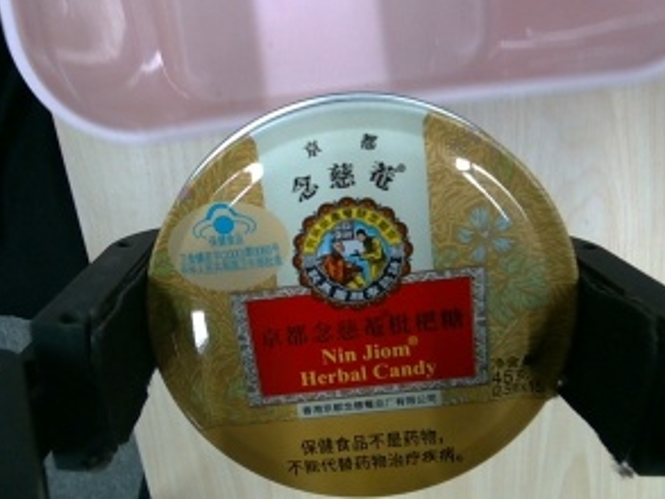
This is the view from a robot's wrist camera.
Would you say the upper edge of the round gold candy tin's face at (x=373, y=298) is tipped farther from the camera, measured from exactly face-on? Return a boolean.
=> False
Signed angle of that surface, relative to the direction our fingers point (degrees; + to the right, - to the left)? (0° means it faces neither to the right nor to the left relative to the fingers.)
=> -1
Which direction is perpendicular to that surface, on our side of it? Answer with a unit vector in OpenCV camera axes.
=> x=0.04, y=0.28, z=-0.96
